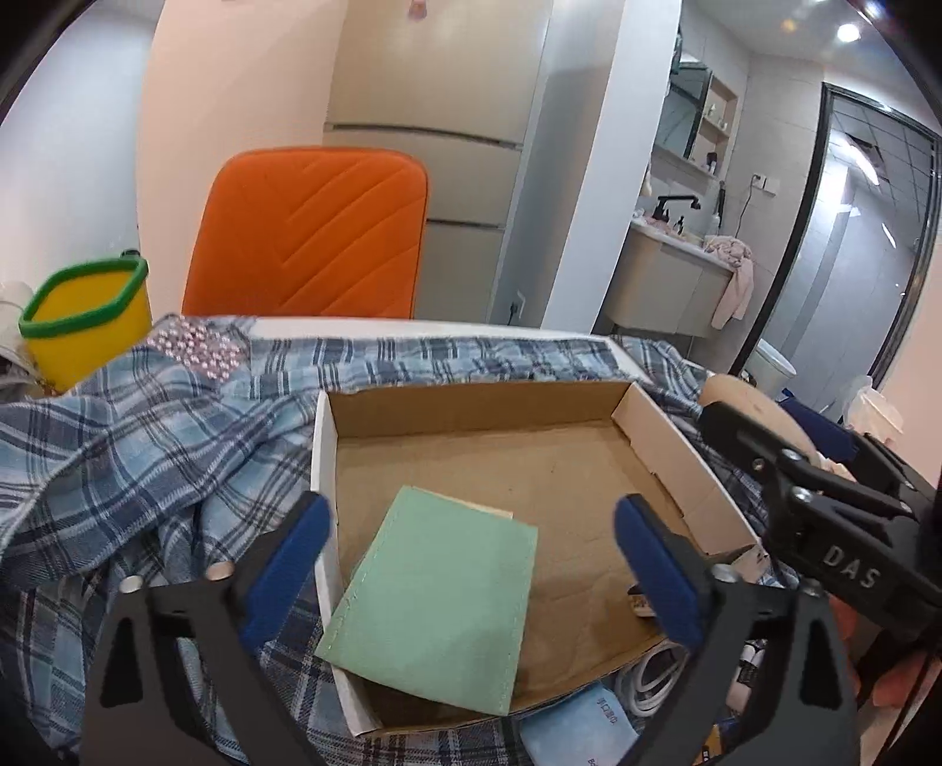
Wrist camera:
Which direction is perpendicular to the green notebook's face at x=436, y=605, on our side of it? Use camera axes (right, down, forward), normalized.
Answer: [0.25, -0.76, -0.60]
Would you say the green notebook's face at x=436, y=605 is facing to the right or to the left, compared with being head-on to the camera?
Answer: Right.
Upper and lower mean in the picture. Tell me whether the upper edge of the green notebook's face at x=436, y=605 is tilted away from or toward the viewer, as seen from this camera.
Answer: Away.
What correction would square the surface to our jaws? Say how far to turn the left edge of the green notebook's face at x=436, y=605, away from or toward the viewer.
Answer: Turn it 13° away from the viewer.
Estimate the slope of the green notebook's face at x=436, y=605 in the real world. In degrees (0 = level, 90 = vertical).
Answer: 4°.
